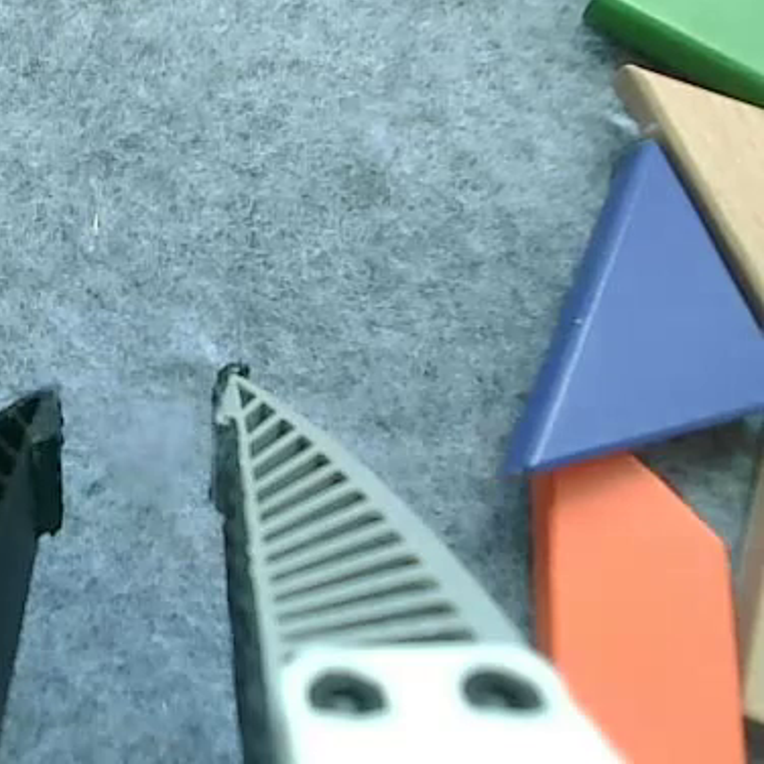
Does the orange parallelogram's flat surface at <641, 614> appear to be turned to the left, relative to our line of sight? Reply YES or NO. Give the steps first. Normal (right, down, forward): x=0.16, y=-0.30, z=-0.94
Result: NO
